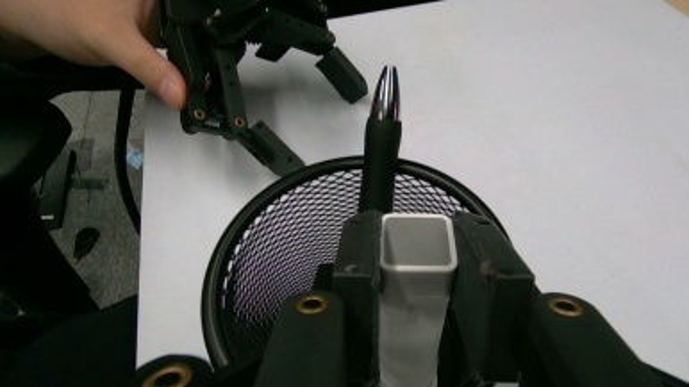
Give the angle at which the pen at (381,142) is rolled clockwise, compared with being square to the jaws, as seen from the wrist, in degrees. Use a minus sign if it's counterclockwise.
6
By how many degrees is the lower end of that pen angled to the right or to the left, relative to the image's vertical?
6 degrees to the left.
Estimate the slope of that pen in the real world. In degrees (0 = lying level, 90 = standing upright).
44 degrees.
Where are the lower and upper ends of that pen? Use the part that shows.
(373,212) and (390,66)
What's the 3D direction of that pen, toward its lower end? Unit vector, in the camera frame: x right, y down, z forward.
(-0.10, 0.99, 0.12)
